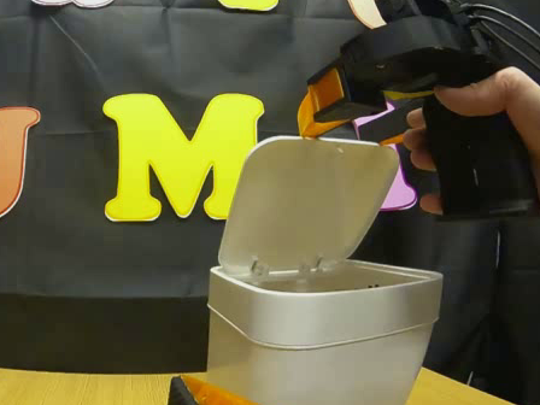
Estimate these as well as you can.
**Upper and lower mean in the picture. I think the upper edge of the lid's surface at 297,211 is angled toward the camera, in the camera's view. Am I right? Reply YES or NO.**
YES

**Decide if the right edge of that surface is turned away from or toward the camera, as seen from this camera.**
away

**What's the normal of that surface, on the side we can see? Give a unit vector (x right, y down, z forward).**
[0.37, 0.52, -0.77]

